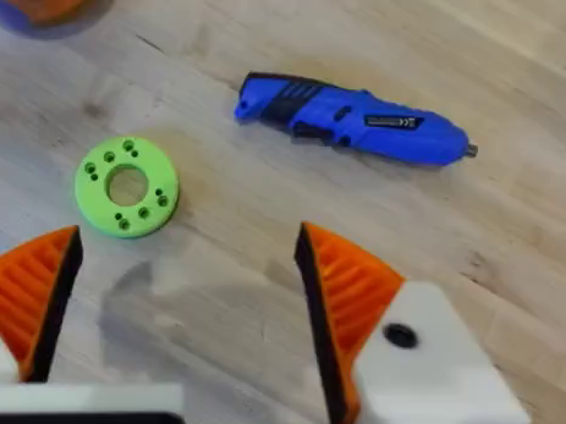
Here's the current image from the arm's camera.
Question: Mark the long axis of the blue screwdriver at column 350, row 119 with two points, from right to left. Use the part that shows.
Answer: column 477, row 152 and column 240, row 91

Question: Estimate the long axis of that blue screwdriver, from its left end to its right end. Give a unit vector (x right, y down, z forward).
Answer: (0.95, 0.27, 0.14)

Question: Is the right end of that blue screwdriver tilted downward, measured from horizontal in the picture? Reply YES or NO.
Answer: YES

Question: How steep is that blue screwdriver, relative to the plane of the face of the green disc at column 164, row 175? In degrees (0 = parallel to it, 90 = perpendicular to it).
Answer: 4 degrees.

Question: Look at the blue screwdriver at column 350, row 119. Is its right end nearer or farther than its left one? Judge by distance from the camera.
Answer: Farther.

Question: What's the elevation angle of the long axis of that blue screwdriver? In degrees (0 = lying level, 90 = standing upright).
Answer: 4 degrees.

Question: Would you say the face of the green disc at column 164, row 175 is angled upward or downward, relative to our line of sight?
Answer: Up.

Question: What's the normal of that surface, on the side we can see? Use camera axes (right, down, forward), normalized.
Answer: (0.26, -0.15, -0.96)

